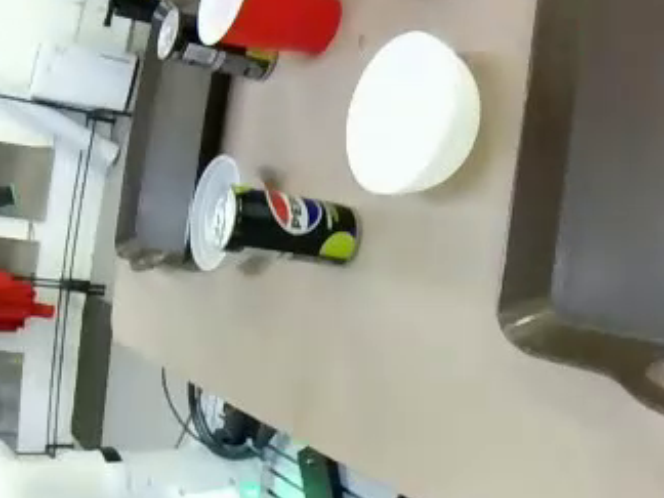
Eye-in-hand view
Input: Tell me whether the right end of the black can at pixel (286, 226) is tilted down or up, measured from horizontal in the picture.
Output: down
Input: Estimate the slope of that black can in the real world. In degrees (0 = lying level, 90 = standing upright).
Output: 87 degrees
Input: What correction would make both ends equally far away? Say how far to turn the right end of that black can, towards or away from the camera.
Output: turn it towards the camera by 27 degrees
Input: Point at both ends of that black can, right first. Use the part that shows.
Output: (359, 241) and (213, 212)
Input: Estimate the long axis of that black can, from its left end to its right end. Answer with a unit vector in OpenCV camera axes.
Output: (0.84, 0.16, 0.51)
